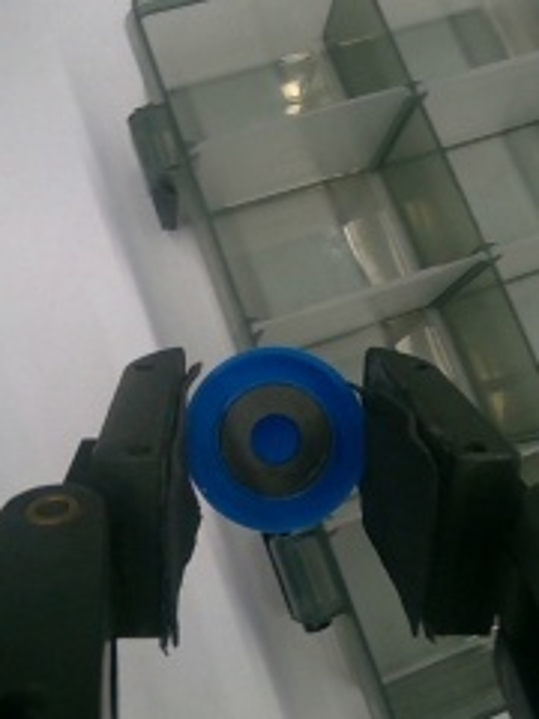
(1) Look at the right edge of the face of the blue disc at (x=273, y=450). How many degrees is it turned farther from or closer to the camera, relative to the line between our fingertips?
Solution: Closer to the camera by 1 degree
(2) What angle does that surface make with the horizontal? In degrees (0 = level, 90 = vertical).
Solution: 13 degrees
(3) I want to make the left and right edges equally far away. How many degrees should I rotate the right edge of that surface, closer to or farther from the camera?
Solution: Turn it closer to the camera by 5 degrees
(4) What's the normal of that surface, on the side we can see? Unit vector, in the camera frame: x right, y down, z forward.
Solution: [0.08, 0.00, -1.00]
